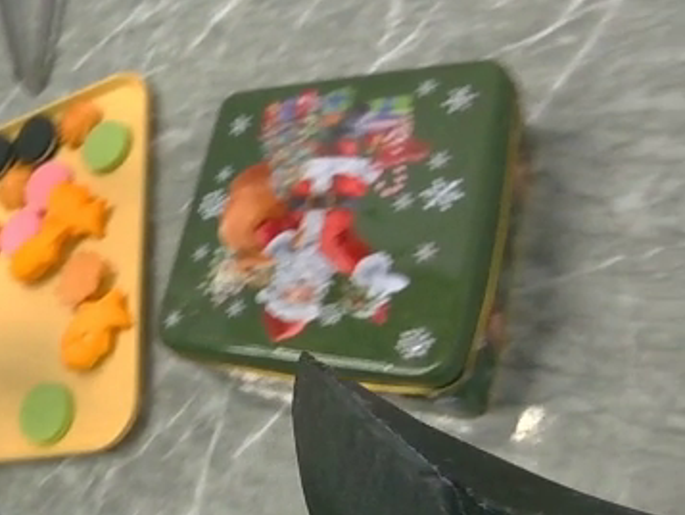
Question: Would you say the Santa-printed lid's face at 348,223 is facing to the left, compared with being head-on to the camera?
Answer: Yes.

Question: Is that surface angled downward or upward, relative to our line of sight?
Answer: Up.

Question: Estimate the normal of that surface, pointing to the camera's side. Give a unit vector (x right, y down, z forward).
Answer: [-0.38, -0.40, -0.84]

